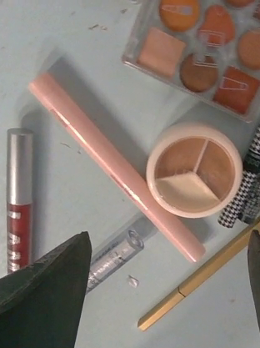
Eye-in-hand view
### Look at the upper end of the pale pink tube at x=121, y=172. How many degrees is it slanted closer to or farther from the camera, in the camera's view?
11° closer

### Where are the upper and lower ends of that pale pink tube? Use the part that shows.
x=37, y=77 and x=198, y=259

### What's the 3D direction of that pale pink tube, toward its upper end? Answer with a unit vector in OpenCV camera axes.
[-0.65, -0.74, -0.18]

